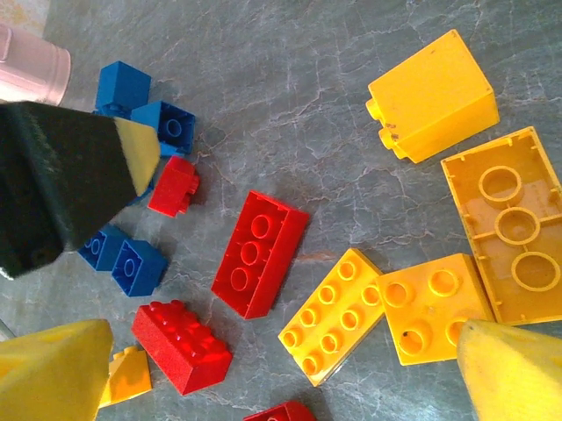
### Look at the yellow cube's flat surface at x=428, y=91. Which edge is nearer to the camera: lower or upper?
lower

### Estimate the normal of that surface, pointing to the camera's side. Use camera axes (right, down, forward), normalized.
x=-0.59, y=-0.14, z=-0.80

